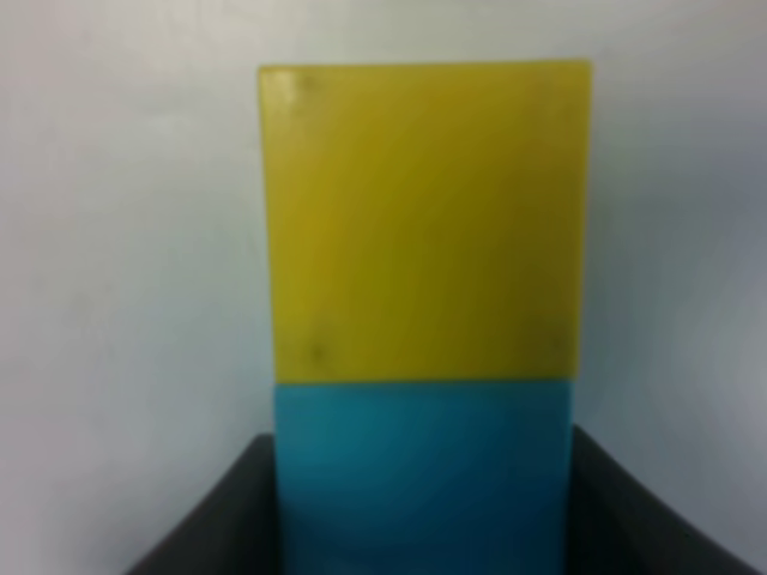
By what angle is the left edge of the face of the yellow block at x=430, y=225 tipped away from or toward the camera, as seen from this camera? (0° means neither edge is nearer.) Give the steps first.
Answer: Normal (right, down, forward): (0.00, 0.21, -0.98)
Result: Toward by 4 deg.
